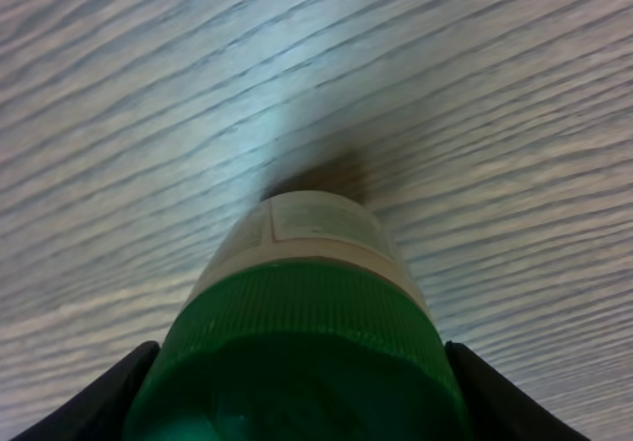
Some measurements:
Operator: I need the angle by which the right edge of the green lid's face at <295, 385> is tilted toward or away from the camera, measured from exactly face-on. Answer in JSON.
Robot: {"direction": "away", "degrees": 1}
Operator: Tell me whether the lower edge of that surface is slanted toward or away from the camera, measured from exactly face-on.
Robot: Away
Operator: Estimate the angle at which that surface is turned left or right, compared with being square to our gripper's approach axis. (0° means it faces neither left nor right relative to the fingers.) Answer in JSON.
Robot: {"direction": "right", "degrees": 3}
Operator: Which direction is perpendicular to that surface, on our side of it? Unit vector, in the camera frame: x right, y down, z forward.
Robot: [0.06, 0.17, -0.98]
